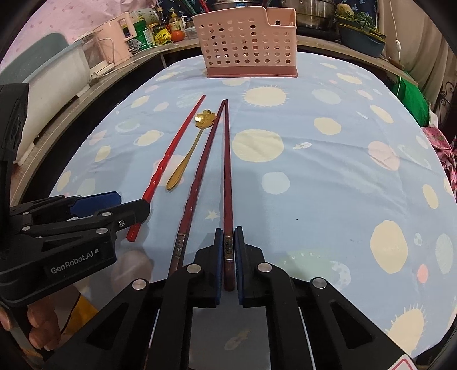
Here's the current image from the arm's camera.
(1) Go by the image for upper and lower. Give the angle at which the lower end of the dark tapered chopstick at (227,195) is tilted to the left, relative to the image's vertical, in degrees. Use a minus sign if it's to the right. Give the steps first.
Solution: Ends: lower (229,291); upper (226,99)
Result: -1
